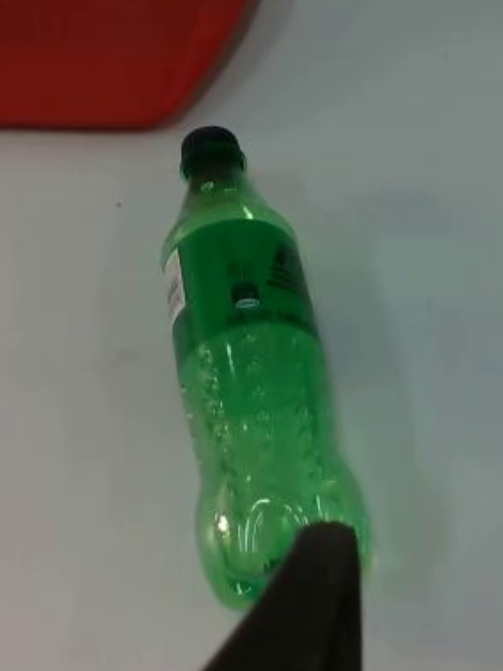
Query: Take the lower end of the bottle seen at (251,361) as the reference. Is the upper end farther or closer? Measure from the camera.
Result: farther
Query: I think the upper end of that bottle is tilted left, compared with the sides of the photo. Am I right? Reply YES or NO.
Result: YES
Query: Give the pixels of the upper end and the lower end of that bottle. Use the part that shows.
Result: (216,127) and (286,599)
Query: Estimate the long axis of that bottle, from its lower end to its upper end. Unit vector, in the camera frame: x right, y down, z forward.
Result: [-0.11, -0.72, 0.69]
